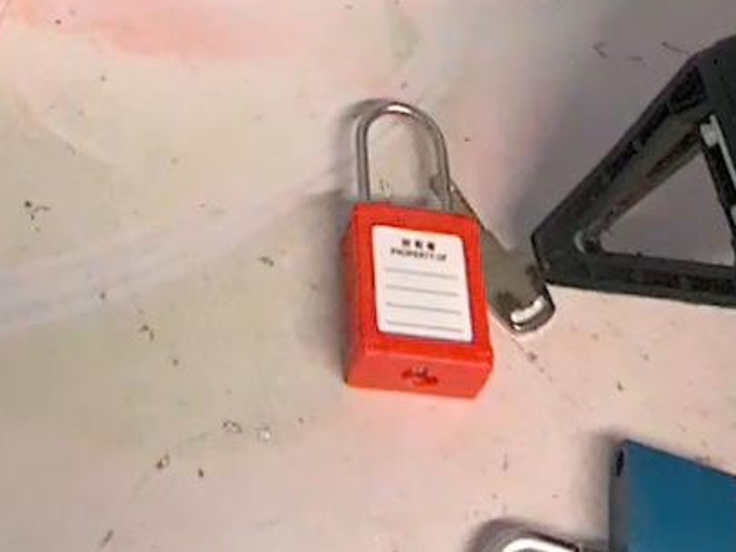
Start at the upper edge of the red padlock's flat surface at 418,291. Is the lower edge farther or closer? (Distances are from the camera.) Closer.
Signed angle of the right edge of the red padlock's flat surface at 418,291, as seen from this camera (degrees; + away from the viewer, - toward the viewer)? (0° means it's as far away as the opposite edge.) 17
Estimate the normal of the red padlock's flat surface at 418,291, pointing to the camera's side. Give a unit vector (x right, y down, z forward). [0.23, -0.47, -0.86]
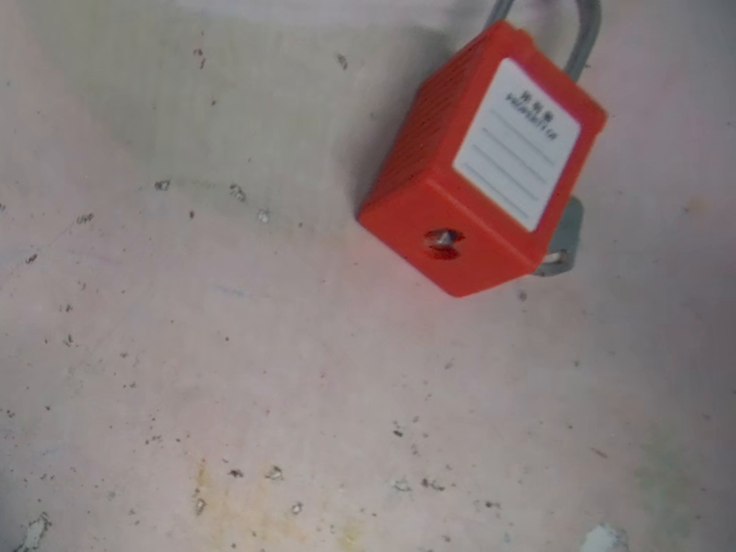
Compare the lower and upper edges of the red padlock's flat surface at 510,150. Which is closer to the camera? The lower edge.
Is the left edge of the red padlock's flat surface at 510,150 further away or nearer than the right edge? Nearer.
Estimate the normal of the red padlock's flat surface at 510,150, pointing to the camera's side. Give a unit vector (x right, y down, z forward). [0.67, -0.27, -0.69]
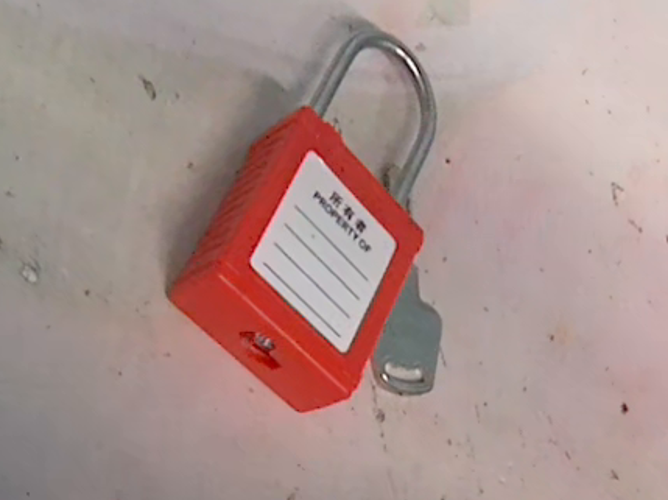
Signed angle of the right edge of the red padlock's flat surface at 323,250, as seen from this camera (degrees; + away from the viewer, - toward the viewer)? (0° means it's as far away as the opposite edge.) 37
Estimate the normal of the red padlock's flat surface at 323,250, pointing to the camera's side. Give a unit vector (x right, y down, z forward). [0.59, -0.27, -0.76]
